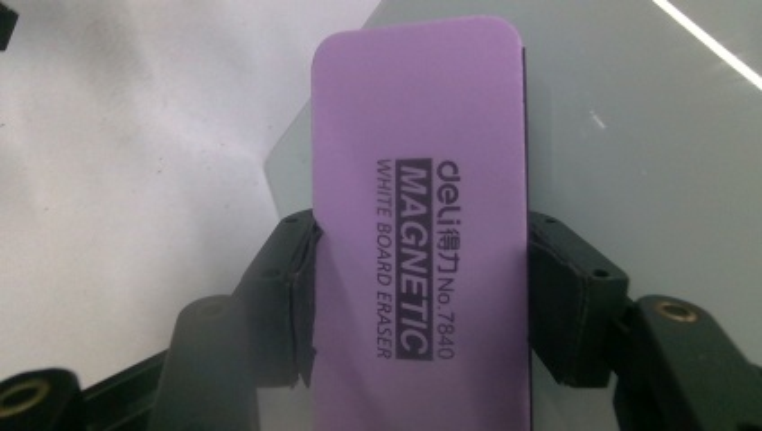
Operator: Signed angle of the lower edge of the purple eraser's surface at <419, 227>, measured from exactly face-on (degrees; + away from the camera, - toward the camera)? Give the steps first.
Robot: Normal (right, down, forward): x=-0.22, y=0.01, z=-0.98
Result: 2
